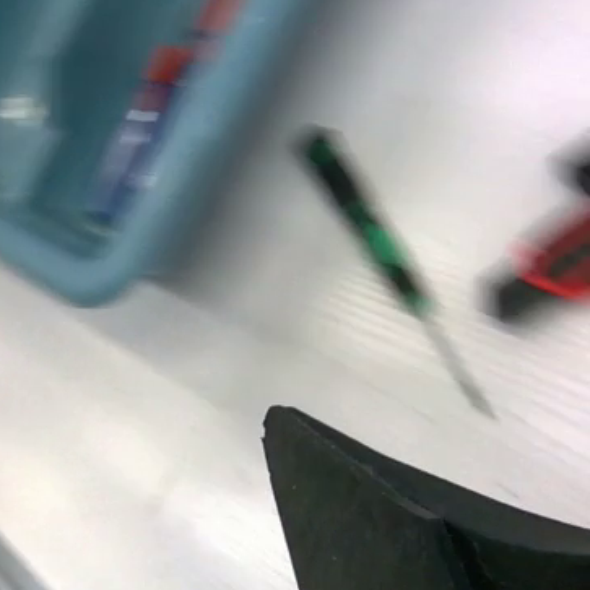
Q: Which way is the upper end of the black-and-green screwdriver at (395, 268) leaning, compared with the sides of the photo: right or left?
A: left
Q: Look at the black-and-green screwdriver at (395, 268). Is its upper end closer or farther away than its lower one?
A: farther away
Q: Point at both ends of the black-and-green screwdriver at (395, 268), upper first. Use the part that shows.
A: (307, 131) and (489, 417)
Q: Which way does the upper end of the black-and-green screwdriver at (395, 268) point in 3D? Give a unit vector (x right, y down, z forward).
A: x=-0.45, y=-0.84, z=0.30
